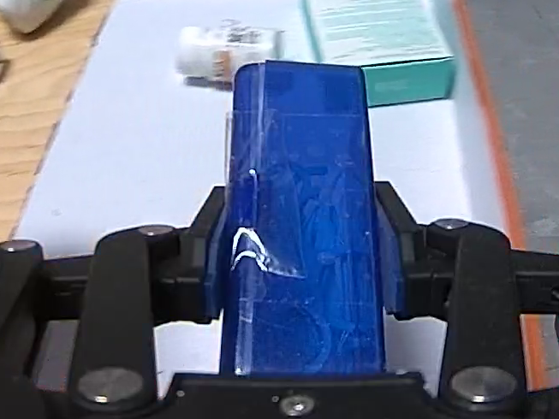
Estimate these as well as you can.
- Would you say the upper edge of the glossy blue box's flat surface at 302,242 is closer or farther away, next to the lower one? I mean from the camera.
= farther away
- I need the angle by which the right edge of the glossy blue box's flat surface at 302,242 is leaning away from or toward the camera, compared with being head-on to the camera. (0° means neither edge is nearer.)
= away by 5°
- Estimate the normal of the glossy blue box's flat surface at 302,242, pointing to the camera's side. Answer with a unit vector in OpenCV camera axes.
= [0.05, -0.48, -0.87]
